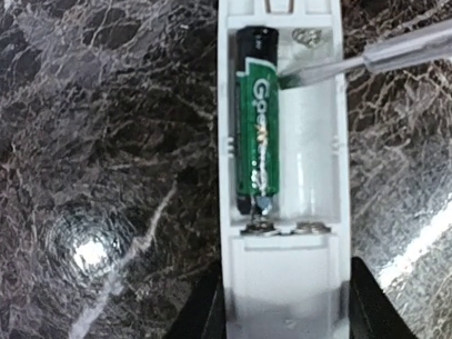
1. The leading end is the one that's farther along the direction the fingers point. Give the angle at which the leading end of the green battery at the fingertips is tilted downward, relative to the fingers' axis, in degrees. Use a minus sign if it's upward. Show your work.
Ends: upper 258,27; lower 257,215
Axis, lower to upper (right, down, forward): (0.01, -1.00, -0.05)
Fingers: (0.13, -0.62, 0.78)
Result: -54
